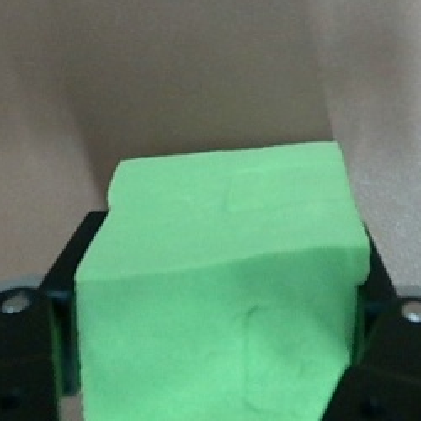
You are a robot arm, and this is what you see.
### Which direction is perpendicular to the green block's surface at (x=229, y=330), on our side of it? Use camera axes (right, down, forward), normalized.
[-0.01, 0.41, -0.91]

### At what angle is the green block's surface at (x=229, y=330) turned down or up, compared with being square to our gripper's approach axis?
3° down

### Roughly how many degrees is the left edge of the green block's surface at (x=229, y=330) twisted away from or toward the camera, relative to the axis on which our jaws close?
4° toward the camera

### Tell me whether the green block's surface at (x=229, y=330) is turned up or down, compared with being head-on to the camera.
Down

